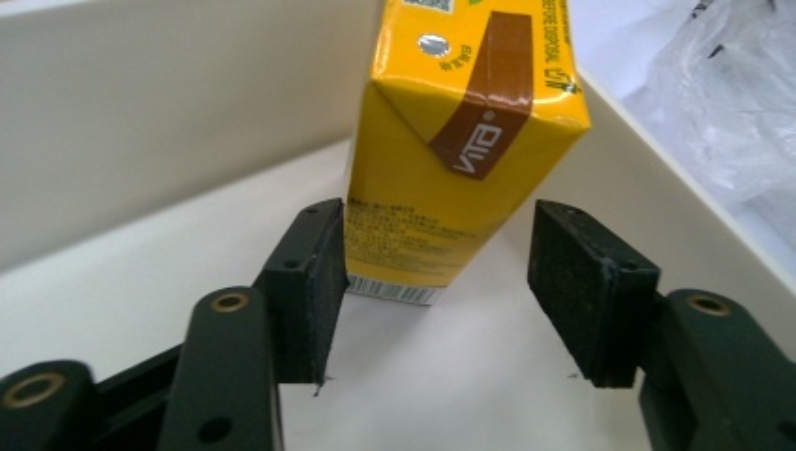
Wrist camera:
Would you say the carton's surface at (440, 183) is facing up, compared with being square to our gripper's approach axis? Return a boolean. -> False
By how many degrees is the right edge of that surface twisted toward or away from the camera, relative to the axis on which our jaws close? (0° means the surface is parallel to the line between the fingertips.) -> 7° toward.
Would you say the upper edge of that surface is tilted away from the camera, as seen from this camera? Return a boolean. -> False
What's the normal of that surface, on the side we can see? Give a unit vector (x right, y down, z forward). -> x=-0.13, y=0.86, z=-0.49
